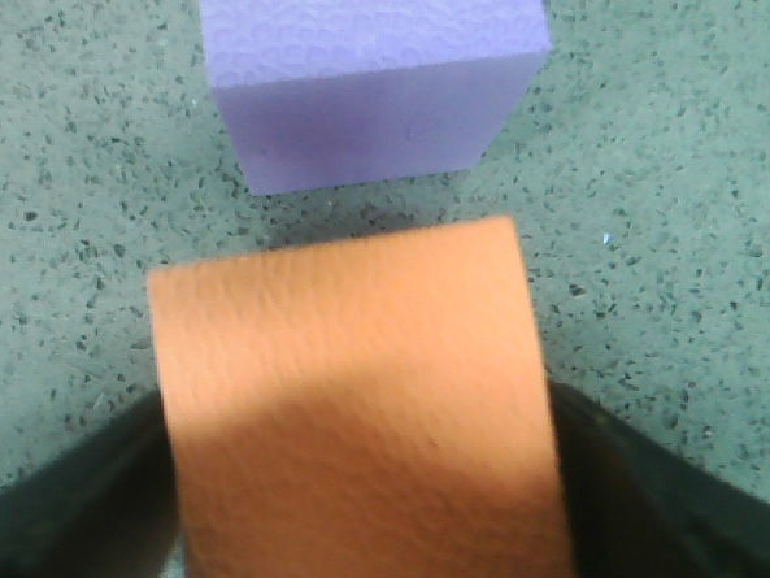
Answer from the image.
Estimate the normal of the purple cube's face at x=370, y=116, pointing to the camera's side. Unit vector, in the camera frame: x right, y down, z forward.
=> (0.14, 0.98, -0.15)
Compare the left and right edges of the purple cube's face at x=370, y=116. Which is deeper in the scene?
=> Right
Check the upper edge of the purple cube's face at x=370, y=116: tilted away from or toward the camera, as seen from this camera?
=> Toward
